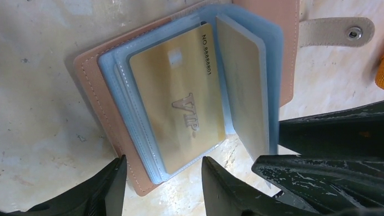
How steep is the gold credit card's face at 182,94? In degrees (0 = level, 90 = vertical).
4 degrees
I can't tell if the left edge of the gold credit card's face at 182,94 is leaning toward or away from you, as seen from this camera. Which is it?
toward me
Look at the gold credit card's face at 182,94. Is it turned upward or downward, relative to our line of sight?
downward
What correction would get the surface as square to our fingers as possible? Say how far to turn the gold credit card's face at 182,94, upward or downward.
turn it 23 degrees downward
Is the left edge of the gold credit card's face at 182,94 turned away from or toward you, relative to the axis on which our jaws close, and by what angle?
25 degrees toward me
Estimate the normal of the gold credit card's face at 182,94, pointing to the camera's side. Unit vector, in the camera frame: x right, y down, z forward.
(0.52, 0.33, -0.79)
